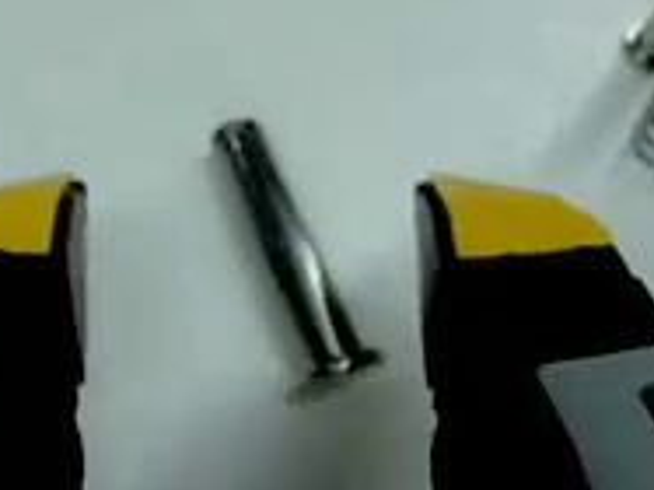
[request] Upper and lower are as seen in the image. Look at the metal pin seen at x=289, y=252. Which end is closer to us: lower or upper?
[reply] Lower
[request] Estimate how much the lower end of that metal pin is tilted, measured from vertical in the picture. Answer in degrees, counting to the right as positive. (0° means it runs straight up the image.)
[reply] 24
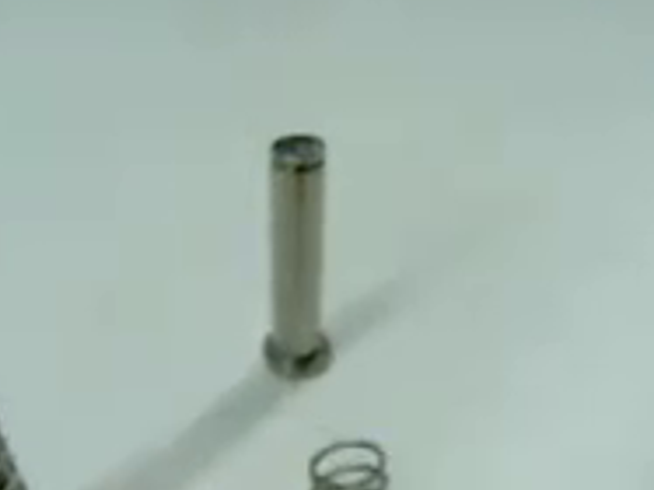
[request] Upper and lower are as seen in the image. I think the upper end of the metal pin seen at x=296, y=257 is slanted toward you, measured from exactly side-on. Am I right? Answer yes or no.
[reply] Yes
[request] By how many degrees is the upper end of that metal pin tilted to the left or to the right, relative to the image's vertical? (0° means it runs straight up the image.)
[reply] 0 degrees
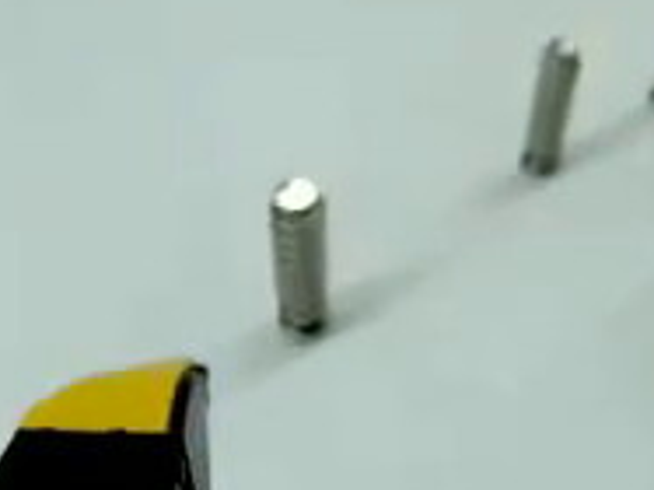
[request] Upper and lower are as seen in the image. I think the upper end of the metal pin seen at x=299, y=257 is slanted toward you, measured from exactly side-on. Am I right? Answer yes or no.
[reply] Yes
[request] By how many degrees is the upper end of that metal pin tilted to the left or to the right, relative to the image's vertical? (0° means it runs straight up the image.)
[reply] 4 degrees left
